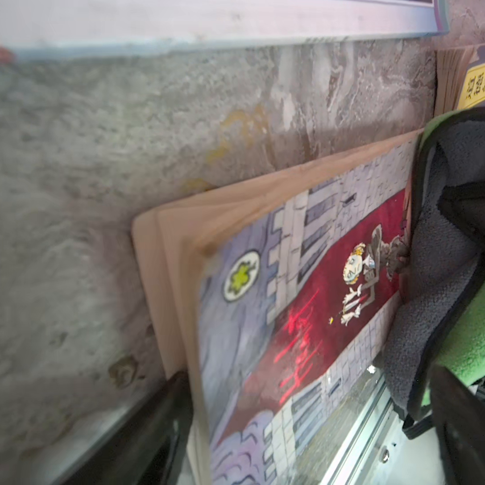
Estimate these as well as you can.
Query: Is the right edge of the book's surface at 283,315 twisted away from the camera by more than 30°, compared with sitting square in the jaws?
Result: Yes
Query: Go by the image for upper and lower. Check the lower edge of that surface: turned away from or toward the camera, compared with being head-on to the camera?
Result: Away
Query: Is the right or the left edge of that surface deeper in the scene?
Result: Right
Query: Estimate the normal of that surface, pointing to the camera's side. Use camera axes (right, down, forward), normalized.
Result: [0.64, 0.30, -0.71]
